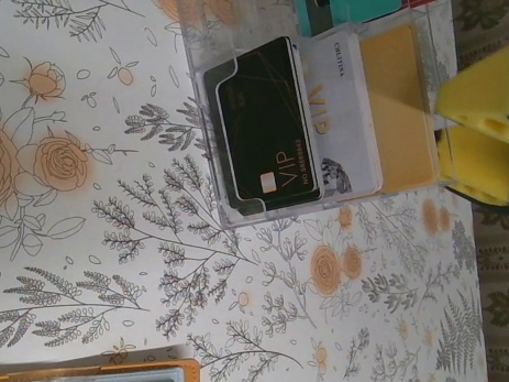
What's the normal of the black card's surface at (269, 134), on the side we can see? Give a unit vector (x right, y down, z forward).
[-0.38, 0.02, -0.92]

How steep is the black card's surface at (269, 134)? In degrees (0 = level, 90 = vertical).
73°

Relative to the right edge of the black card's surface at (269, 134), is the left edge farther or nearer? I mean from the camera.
Farther

